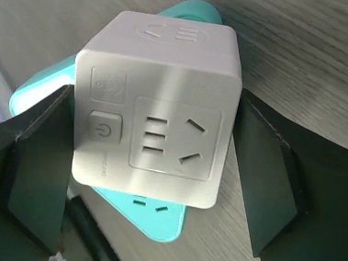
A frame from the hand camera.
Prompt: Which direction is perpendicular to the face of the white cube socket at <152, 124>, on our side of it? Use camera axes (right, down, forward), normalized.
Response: (-0.10, 0.49, -0.87)

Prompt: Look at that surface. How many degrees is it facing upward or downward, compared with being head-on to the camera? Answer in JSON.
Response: {"direction": "down", "degrees": 29}

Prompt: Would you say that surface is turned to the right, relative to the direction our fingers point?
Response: Nope.

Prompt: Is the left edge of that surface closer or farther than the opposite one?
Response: Farther.

